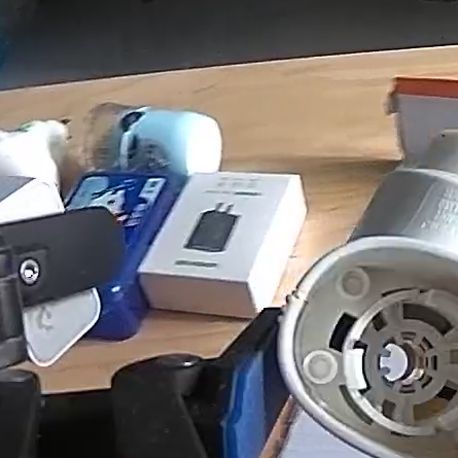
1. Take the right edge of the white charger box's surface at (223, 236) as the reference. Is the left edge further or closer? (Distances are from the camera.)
Further.
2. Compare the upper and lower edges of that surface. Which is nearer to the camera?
Lower.
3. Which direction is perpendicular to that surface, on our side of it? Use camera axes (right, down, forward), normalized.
(-0.24, -0.73, -0.64)
